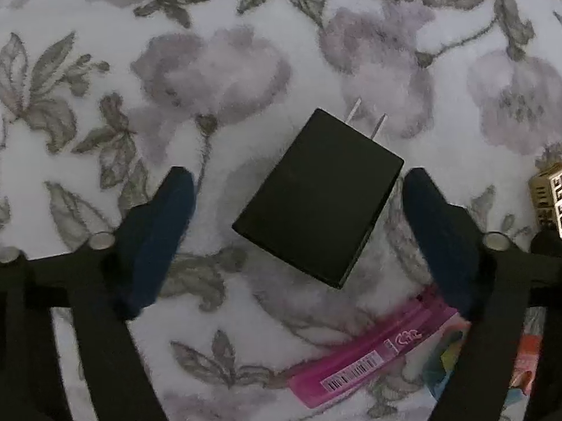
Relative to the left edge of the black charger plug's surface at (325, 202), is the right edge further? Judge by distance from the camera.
Yes.
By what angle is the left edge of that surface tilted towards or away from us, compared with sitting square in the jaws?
Towards us by 7 degrees.
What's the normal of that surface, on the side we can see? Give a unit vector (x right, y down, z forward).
x=0.10, y=0.01, z=-1.00
